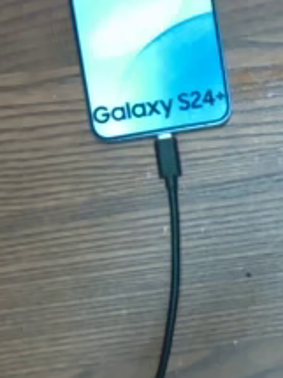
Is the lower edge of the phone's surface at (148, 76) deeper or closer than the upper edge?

Closer.

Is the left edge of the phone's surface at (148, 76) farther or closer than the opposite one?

Farther.

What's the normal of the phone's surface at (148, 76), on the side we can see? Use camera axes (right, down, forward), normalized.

[-0.17, -0.13, -0.98]

